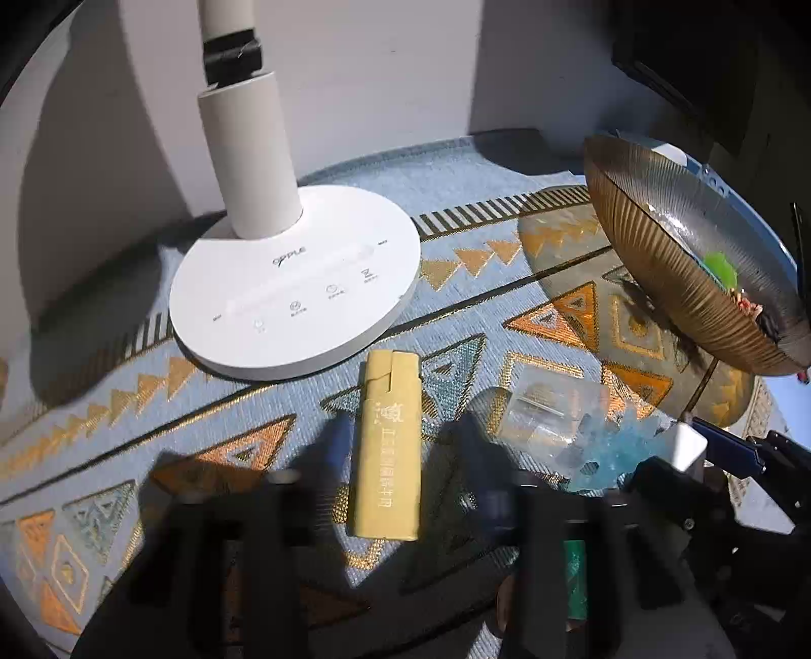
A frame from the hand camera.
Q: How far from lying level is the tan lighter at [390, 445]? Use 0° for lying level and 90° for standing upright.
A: 1 degree
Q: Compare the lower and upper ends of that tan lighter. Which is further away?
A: the upper end
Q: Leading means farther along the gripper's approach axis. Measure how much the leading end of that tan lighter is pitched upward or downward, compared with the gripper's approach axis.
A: upward by 41 degrees
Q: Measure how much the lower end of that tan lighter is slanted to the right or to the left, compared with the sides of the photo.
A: to the left by 3 degrees
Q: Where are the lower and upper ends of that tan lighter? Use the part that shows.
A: [385, 539] and [395, 350]
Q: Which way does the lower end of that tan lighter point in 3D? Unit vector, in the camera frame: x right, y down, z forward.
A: (-0.03, 0.82, -0.58)
